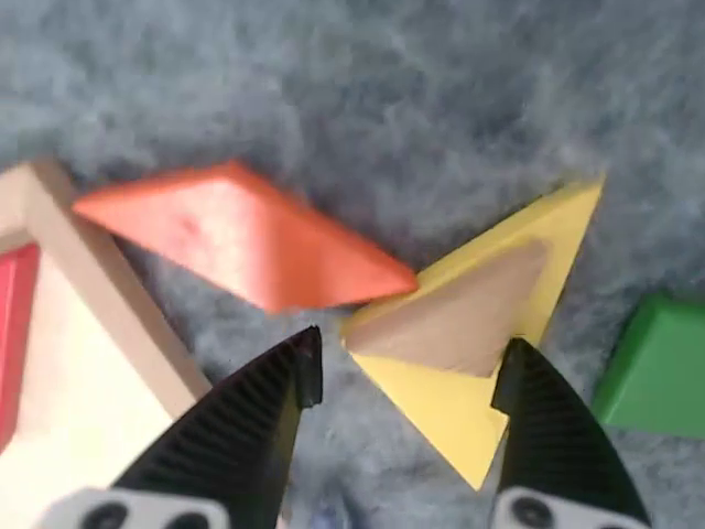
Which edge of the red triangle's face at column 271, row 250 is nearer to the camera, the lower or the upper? Upper.
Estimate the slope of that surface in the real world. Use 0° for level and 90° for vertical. 4 degrees.
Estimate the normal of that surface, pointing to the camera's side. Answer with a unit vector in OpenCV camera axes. [0.02, 0.47, -0.88]
